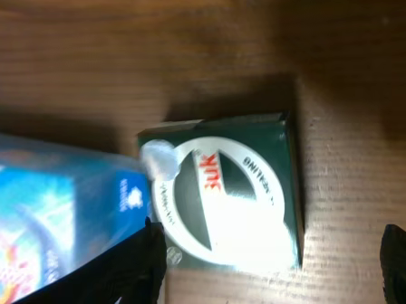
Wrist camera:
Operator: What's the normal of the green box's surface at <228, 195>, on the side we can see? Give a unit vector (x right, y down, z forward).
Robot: [-0.36, 0.28, -0.89]
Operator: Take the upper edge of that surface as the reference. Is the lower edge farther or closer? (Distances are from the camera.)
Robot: Farther
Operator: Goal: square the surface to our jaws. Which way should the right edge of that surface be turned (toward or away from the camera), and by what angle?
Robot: Turn it 8° away from the camera
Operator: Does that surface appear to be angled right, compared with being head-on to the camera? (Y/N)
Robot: N
